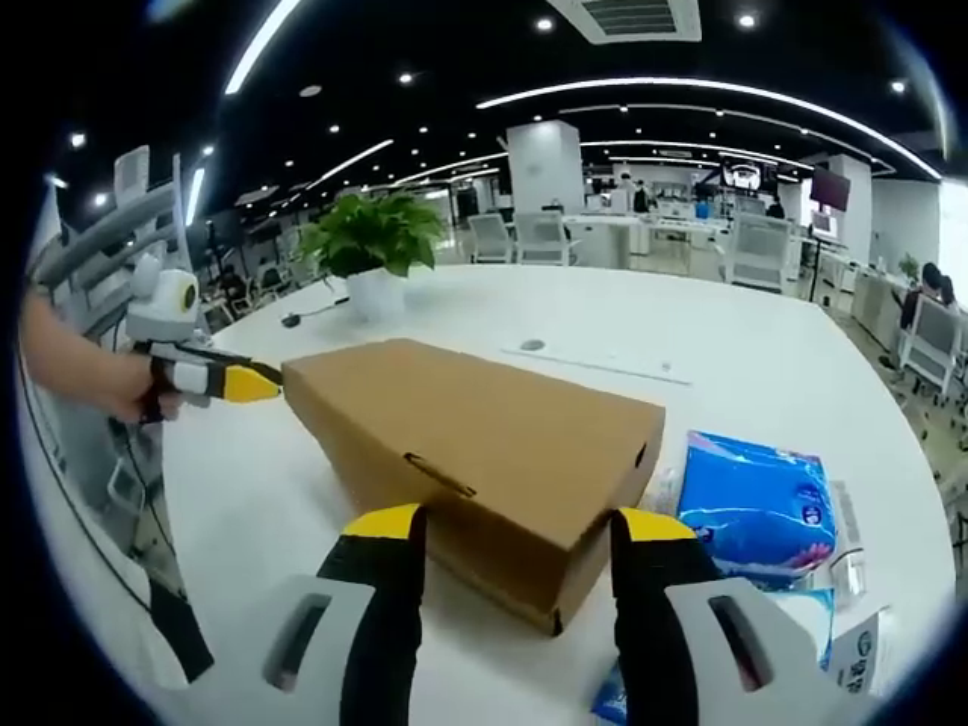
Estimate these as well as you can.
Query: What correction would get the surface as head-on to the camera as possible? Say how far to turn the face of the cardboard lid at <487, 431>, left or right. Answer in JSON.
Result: {"turn": "right", "degrees": 2}
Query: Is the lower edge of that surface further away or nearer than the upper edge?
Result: nearer
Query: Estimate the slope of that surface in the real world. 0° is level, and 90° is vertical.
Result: 13 degrees
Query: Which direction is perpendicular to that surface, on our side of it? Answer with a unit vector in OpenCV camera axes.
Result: [-0.01, -0.95, -0.31]
